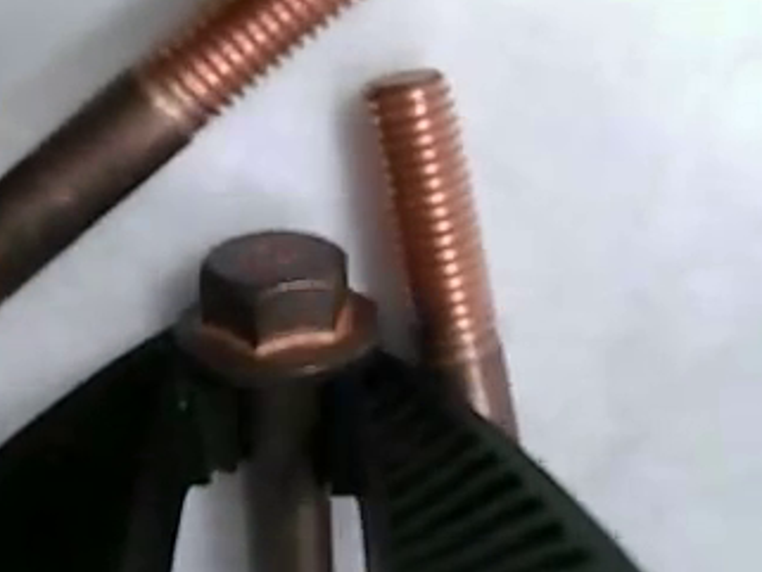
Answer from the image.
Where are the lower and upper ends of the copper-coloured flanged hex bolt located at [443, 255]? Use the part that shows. [482, 441] and [405, 73]
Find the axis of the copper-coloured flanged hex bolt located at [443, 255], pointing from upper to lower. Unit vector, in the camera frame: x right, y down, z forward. [0.21, 0.92, 0.33]
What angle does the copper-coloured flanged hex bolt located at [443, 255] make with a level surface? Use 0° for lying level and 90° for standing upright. 0 degrees
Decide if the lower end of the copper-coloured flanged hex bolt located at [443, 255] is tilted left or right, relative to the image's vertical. right
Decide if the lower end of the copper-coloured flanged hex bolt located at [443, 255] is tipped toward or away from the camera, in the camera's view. away from the camera
